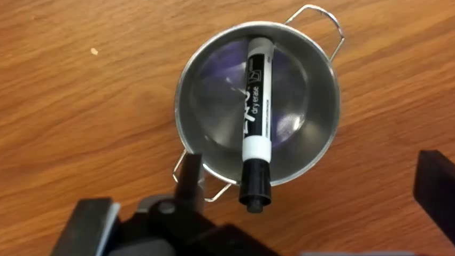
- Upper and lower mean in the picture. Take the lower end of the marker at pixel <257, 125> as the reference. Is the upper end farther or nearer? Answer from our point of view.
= farther
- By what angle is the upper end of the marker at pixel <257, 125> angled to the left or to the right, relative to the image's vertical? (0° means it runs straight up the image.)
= 2 degrees right
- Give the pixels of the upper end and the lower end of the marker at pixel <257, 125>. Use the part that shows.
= <259, 37> and <255, 212>
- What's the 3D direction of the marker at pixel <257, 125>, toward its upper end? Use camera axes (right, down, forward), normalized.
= (0.06, -0.92, 0.40)
